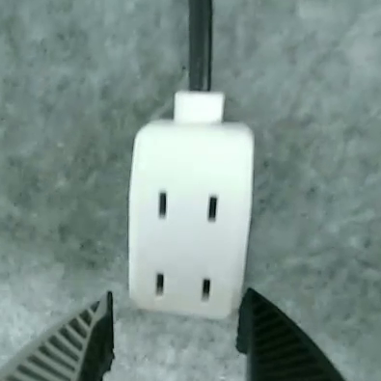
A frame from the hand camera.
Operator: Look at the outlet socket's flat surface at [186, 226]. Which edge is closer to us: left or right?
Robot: the right edge
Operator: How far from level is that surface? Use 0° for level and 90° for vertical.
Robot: 2 degrees
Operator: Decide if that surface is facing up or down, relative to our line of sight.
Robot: down
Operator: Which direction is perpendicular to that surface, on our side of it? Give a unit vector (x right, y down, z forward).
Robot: (-0.13, 0.19, -0.97)
